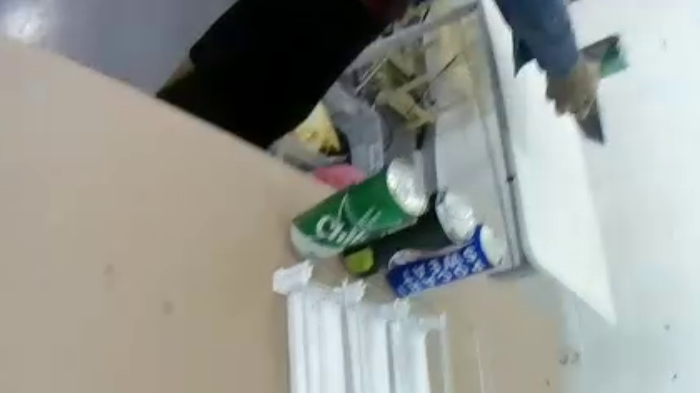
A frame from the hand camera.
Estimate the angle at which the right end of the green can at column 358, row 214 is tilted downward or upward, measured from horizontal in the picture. Up by 26°.
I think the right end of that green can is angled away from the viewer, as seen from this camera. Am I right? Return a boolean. False
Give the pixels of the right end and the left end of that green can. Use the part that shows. column 421, row 184 and column 294, row 246
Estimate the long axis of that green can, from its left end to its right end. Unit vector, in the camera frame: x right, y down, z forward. (0.75, -0.39, -0.53)
